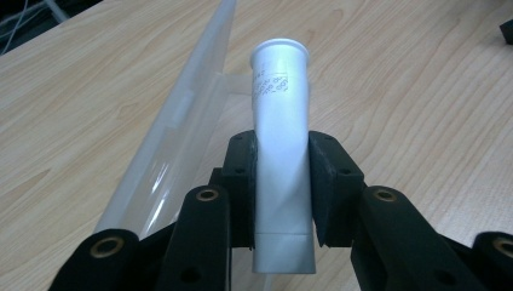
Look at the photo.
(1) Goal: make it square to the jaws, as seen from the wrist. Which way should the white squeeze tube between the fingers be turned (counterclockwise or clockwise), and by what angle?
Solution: turn it 2° counterclockwise
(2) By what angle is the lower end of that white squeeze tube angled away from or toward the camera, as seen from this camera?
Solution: 21° toward
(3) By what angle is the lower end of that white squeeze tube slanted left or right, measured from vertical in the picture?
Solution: 0°
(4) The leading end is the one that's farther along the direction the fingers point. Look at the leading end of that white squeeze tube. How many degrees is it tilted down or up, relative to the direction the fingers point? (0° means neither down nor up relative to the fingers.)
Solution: 53° up
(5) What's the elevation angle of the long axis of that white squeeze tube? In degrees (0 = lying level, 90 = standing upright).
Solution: 11°
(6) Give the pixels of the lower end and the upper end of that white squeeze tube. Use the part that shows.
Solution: (283, 273) and (281, 38)
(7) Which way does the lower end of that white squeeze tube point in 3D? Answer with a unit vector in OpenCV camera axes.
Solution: [-0.02, 0.94, -0.33]
